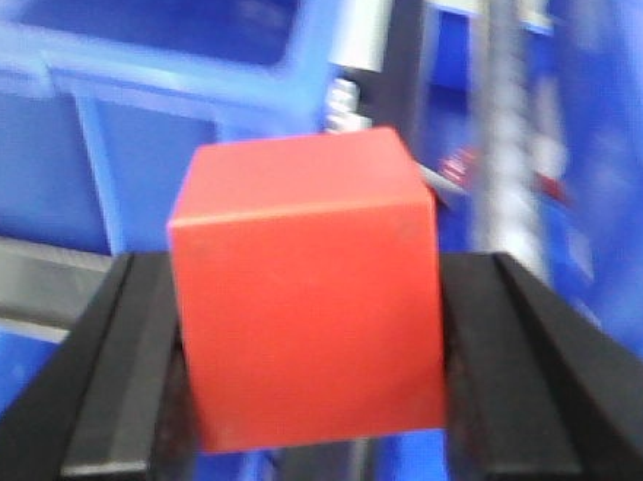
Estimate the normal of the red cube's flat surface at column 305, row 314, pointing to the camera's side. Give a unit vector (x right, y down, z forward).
x=0.07, y=0.57, z=-0.82

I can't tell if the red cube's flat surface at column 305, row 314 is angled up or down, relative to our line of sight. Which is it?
down

